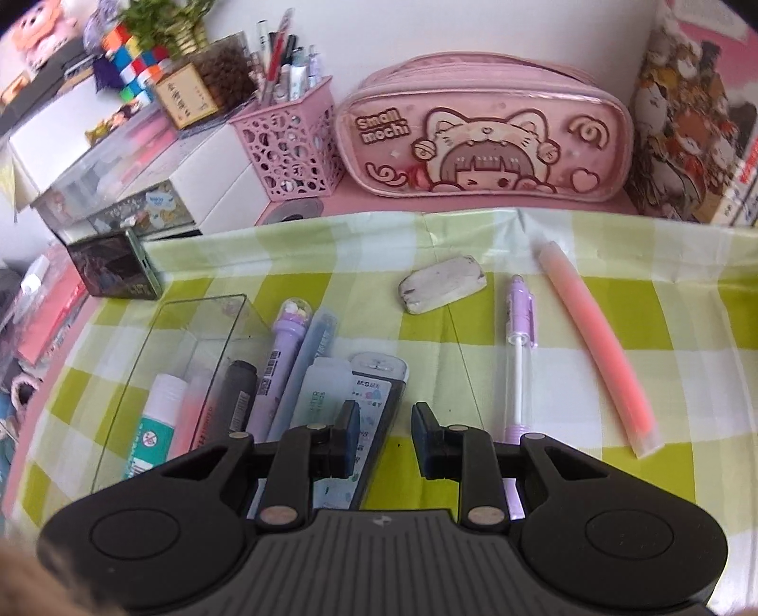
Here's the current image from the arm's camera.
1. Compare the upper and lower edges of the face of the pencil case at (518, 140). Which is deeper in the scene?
the lower edge
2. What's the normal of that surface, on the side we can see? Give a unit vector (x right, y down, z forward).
x=-0.14, y=0.75, z=-0.65
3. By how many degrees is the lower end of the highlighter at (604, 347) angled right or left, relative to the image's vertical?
right by 28°
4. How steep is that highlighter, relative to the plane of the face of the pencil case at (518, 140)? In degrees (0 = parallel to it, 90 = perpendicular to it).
74°
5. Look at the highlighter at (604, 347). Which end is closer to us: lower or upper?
the lower end
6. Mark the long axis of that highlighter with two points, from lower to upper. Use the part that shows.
(652, 453) and (543, 246)
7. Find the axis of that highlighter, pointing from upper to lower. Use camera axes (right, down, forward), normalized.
x=0.14, y=0.74, z=-0.66
